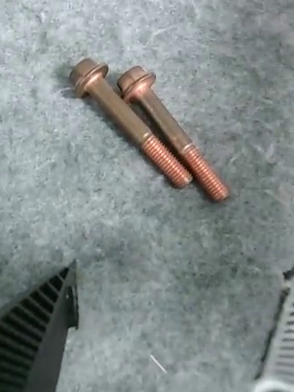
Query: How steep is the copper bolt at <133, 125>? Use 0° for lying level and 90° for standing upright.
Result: 5 deg
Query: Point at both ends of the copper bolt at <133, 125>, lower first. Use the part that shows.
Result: <187, 184> and <76, 64>
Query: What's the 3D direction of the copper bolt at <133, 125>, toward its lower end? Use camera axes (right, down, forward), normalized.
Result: x=0.68, y=0.74, z=-0.01
